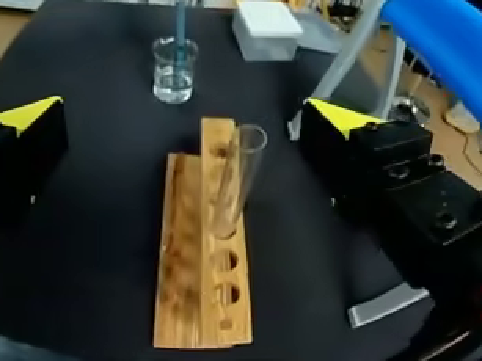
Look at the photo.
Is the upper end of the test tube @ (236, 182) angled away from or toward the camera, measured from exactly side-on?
Toward the camera

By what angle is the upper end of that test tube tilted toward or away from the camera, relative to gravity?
Away from the camera by 5°

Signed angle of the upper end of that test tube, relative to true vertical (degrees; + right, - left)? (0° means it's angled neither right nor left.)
-2

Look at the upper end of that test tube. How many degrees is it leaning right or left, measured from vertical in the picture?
Right by 18°

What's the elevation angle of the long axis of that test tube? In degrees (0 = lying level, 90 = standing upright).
85°

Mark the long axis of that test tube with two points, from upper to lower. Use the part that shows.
(253, 125) and (217, 238)

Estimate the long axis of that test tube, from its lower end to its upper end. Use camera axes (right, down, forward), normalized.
(0.18, -0.62, -0.76)

